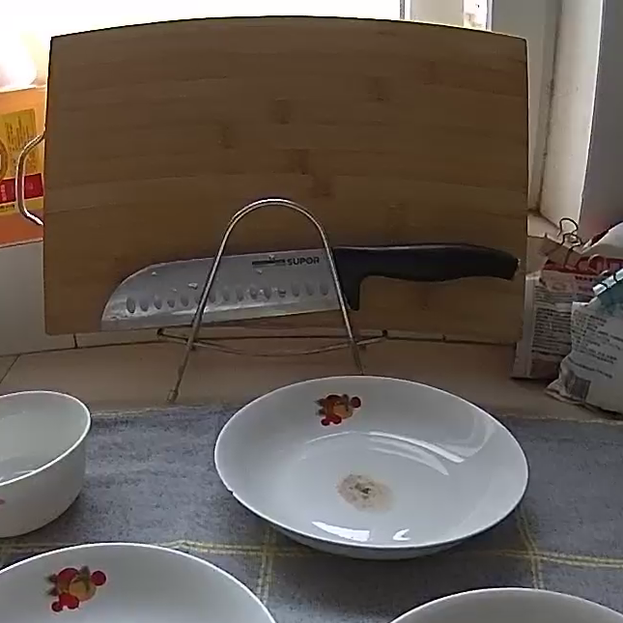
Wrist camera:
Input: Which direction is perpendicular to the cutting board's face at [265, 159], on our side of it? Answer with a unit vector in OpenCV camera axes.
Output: (0.01, -0.02, -1.00)
